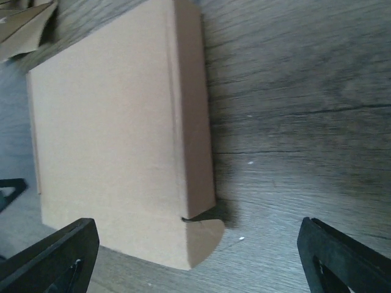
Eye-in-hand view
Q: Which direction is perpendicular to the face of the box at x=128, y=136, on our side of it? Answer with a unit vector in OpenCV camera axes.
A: (-0.57, 0.05, -0.82)
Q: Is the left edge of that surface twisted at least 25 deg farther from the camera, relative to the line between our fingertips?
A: yes
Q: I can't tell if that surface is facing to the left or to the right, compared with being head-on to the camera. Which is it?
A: to the left
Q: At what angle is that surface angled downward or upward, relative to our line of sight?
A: downward by 1 deg
